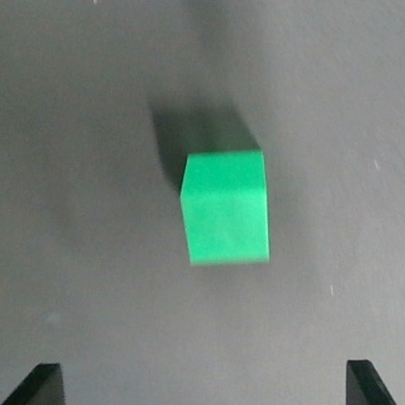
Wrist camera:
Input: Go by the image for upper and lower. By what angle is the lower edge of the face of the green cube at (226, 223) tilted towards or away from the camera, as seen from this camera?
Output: 31° away
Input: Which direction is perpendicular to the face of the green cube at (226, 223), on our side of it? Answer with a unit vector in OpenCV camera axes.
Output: x=-0.03, y=0.48, z=-0.88
